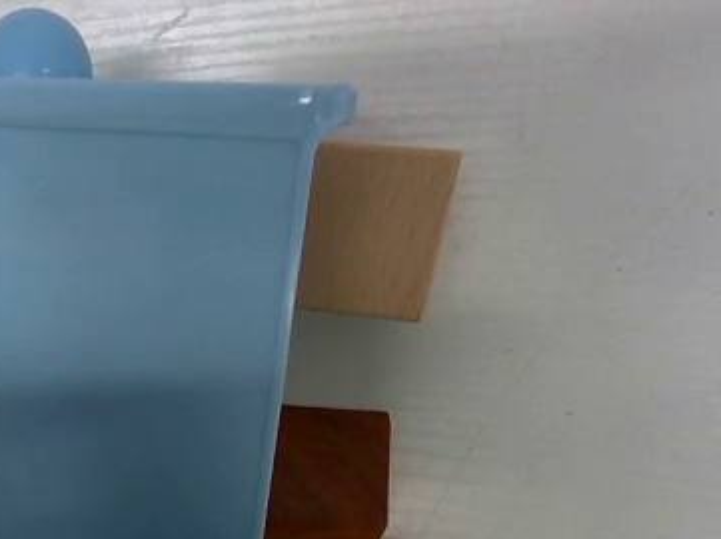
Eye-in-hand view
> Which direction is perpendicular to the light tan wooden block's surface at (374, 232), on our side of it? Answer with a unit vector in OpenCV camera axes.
(0.01, 0.17, -0.99)
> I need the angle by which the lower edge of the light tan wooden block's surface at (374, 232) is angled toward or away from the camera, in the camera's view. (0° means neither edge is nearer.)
7° away from the camera
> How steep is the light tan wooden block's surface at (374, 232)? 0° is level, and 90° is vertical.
5°
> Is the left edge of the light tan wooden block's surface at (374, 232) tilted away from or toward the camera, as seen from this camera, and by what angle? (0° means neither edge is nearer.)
1° toward the camera
